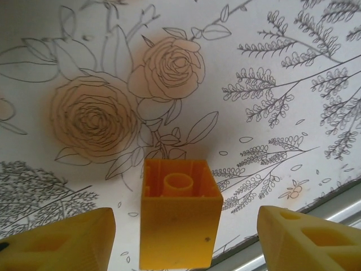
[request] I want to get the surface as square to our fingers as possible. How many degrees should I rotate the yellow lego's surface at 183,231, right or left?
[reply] turn it left by 6 deg
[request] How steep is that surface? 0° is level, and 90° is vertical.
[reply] 1 deg
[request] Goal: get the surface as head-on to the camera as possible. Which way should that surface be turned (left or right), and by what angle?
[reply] turn it left by 9 deg
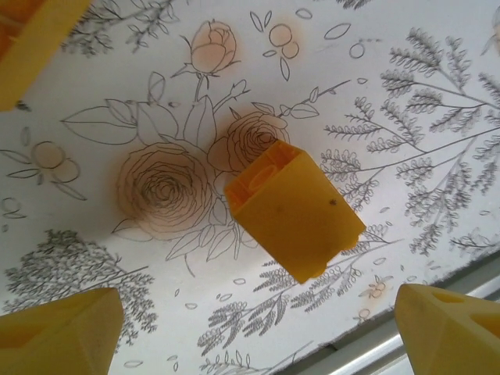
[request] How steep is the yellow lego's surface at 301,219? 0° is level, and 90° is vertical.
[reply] 7 deg
